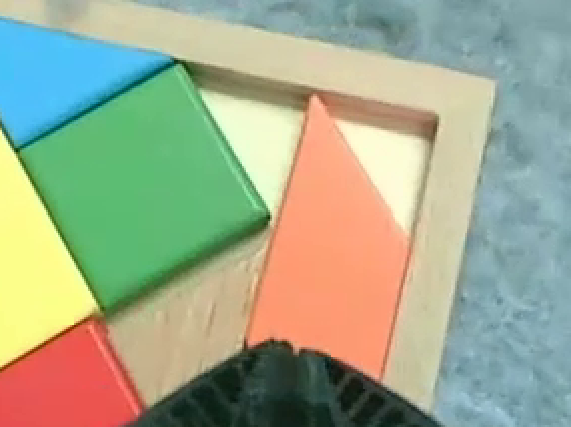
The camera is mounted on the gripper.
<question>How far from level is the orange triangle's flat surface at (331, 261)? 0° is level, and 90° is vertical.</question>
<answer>2 degrees</answer>
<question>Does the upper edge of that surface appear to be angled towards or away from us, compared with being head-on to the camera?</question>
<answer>away from us</answer>
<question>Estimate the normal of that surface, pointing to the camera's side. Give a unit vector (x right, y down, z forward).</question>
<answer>x=-0.02, y=-0.22, z=-0.98</answer>
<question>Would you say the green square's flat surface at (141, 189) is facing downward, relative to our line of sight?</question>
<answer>no</answer>
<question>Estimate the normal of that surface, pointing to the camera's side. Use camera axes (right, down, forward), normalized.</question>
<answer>x=-0.07, y=-0.21, z=-0.97</answer>
